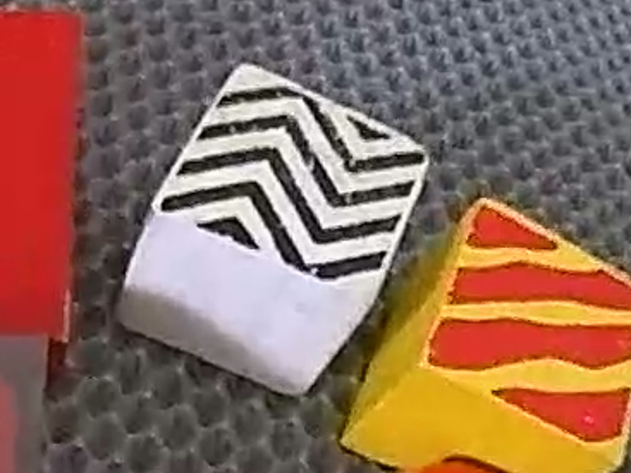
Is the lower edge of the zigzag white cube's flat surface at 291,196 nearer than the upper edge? Yes
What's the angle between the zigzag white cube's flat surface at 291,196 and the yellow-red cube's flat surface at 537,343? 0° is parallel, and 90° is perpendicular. 2°
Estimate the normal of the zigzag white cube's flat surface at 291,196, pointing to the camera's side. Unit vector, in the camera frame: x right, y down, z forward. (0.27, -0.44, -0.85)
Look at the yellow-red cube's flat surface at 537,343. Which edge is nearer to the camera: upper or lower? Lower
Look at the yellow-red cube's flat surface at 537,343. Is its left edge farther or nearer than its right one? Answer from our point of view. Nearer
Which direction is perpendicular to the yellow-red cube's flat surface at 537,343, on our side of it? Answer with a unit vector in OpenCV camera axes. (0.24, -0.46, -0.86)
